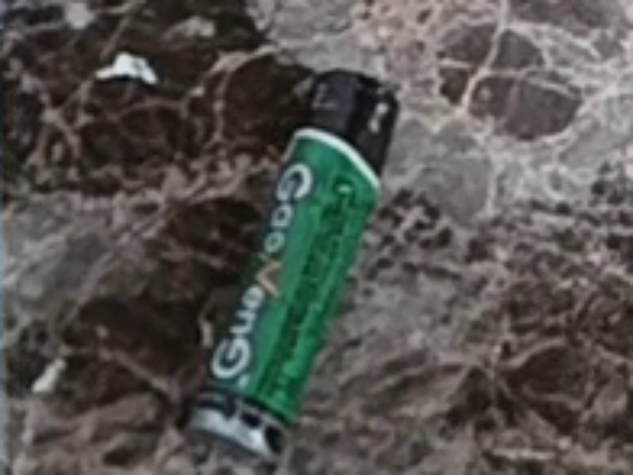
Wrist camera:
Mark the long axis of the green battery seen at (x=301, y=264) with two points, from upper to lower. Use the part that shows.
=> (x=366, y=77) and (x=228, y=449)
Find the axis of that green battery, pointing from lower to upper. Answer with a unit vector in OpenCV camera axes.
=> x=0.33, y=-0.86, z=0.38
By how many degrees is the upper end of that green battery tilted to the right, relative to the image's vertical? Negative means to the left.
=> 20
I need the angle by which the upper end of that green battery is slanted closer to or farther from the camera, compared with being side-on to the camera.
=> 21° farther
